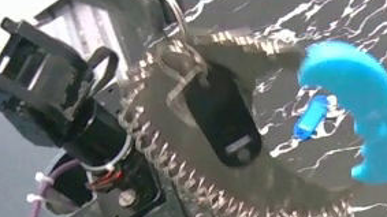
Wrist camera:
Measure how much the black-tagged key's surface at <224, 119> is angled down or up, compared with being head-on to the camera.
down by 20 deg
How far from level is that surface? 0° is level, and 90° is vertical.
68 deg
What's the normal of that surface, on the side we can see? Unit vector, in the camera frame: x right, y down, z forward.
x=-0.03, y=0.33, z=-0.94
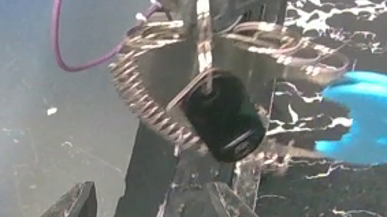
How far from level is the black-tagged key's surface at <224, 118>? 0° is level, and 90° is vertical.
49 deg
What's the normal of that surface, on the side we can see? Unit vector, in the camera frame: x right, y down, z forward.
x=0.03, y=0.27, z=-0.96
